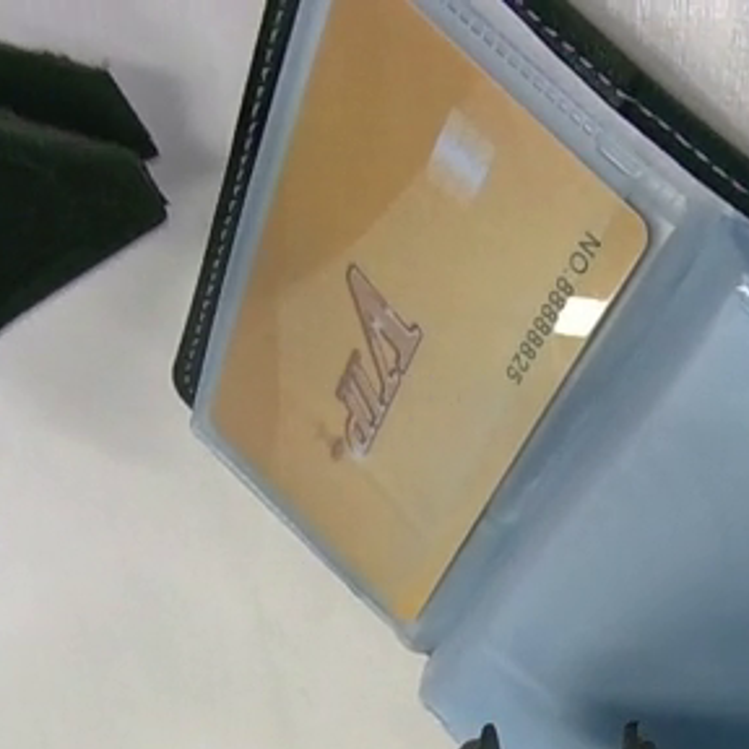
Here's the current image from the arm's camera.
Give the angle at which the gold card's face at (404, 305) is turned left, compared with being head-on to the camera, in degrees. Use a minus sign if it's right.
44
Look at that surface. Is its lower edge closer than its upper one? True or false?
False.
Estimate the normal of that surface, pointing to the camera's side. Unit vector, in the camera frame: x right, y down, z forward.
x=-0.70, y=0.24, z=-0.68
